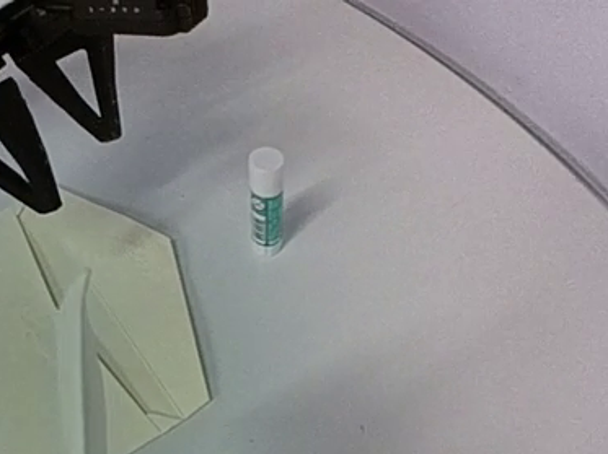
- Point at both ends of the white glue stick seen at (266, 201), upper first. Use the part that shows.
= (265, 147) and (266, 256)
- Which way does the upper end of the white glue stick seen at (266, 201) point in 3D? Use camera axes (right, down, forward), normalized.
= x=0.06, y=-0.63, z=-0.77
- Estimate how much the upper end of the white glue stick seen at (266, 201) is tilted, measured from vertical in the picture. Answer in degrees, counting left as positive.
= 1
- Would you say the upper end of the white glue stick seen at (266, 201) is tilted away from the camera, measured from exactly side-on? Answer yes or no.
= no
